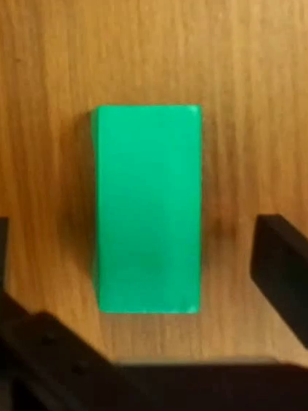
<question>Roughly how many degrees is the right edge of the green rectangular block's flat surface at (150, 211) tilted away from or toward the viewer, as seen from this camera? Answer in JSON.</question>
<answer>{"direction": "away", "degrees": 6}</answer>
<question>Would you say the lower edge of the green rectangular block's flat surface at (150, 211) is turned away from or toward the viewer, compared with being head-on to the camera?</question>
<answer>away</answer>
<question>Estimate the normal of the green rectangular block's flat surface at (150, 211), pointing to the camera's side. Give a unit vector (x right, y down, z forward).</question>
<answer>x=0.11, y=0.13, z=-0.99</answer>
